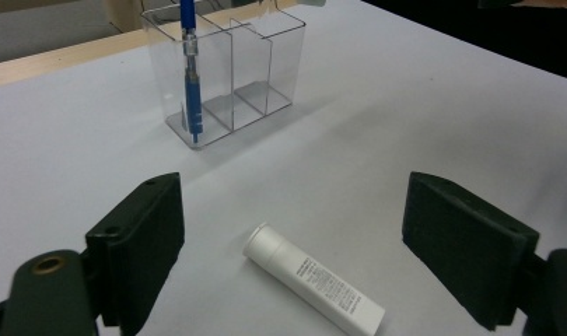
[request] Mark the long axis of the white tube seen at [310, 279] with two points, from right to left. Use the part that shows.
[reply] [378, 327] and [250, 236]
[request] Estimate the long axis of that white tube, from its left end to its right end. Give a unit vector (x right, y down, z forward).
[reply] x=0.82, y=0.49, z=-0.30
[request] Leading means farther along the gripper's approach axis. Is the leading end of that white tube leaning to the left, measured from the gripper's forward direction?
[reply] yes
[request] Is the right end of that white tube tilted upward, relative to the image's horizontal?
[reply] no
